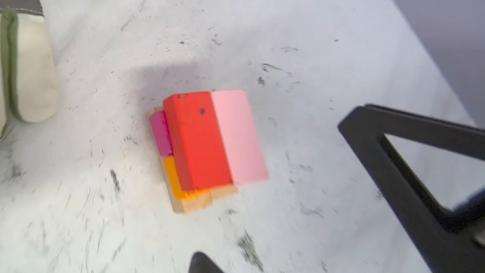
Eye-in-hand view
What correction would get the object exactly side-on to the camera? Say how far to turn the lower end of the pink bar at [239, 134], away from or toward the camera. Turn it 6 deg away from the camera.
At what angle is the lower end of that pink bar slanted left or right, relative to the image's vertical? 14 deg right.
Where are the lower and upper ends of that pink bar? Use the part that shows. [251, 183] and [227, 87]
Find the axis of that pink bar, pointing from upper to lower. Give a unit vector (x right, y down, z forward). x=0.22, y=0.97, z=-0.10
